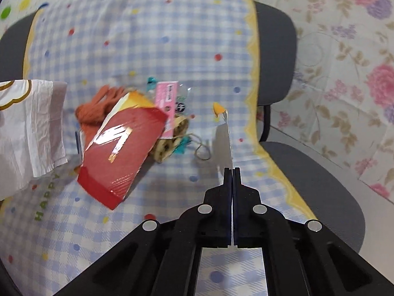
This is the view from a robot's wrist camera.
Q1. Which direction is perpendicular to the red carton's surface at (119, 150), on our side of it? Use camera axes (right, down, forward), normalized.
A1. [0.30, -0.10, -0.95]

